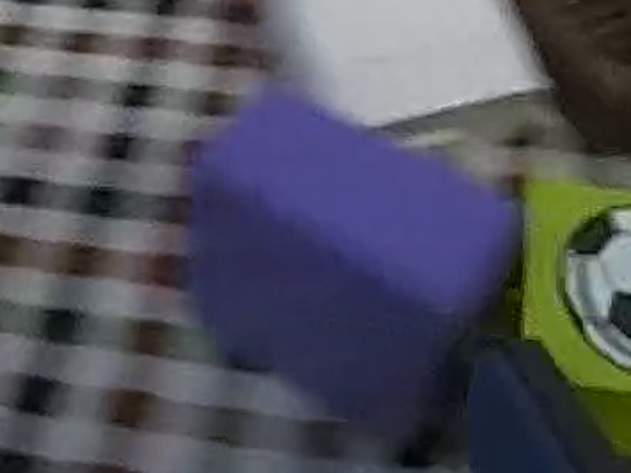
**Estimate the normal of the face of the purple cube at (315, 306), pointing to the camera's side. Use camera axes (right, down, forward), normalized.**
(-0.52, 0.59, -0.62)

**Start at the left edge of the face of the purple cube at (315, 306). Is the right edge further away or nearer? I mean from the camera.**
Nearer.

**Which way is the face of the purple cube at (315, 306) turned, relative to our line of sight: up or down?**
Down.

